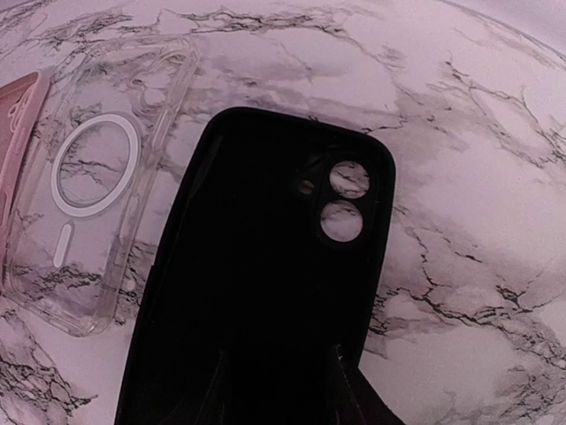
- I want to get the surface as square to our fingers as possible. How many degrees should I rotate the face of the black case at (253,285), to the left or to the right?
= turn it 3 deg right
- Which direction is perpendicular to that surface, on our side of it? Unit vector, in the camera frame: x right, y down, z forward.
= (-0.02, -0.29, -0.96)
